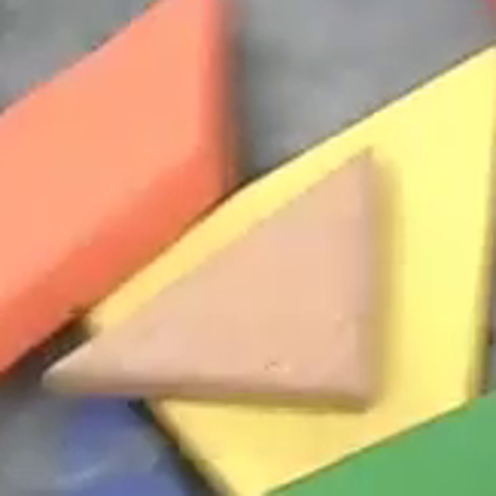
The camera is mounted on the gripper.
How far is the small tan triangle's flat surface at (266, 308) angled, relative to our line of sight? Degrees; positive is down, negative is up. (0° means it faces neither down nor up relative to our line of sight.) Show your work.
Normal (right, down, forward): [0.02, -0.39, -0.92]
Result: -21

